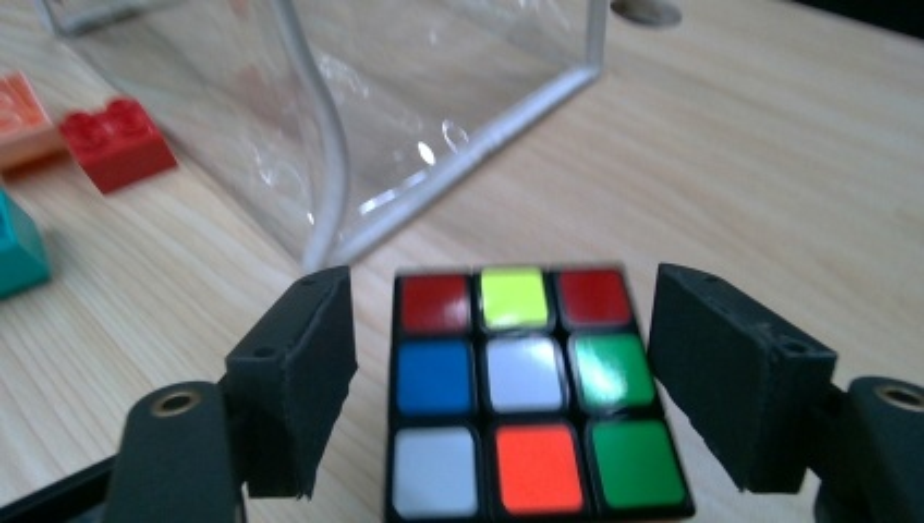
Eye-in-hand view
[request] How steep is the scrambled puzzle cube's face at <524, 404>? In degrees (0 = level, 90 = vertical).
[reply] 3 degrees.
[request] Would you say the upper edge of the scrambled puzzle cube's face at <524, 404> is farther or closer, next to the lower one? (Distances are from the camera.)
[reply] Farther.
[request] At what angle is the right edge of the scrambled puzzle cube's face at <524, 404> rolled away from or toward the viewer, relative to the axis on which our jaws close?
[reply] 0 degrees.
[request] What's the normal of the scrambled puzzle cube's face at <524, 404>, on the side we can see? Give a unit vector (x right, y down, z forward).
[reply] (0.01, -0.63, -0.78)
